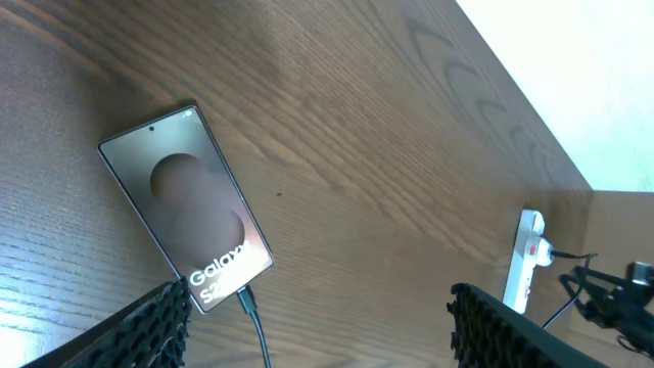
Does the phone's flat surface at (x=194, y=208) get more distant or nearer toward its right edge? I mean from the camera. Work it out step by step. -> Normal (right, down, forward): (0.59, 0.07, -0.80)
Result: more distant
